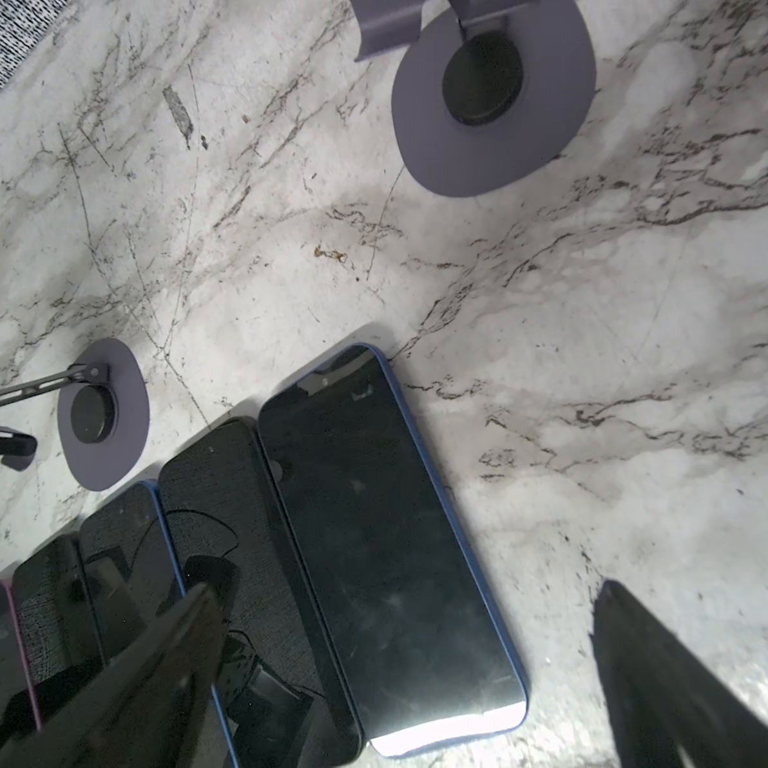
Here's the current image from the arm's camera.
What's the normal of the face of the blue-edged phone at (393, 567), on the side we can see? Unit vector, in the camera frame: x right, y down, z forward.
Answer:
(-0.43, -0.02, -0.90)
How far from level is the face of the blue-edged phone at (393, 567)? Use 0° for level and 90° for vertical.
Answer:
1 degree
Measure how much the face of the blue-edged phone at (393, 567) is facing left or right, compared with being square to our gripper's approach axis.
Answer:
27 degrees left
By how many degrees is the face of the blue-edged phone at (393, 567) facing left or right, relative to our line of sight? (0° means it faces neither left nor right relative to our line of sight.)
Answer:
26 degrees left
